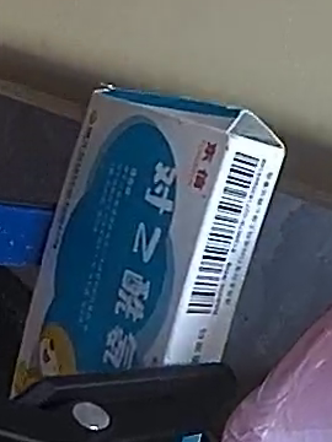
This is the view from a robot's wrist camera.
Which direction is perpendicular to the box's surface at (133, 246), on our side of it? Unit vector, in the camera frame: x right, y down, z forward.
(-0.73, -0.13, -0.68)
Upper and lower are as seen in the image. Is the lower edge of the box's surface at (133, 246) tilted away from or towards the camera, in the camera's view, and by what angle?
9 degrees towards the camera
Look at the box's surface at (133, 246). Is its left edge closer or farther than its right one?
farther
